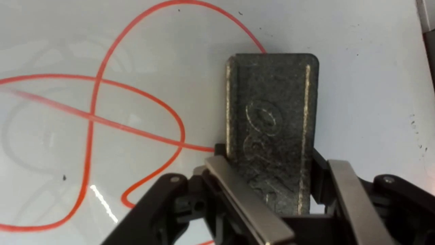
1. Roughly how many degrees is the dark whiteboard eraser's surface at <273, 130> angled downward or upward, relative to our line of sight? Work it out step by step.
Normal (right, down, forward): [0.00, 0.08, -1.00]
Result: 7° downward
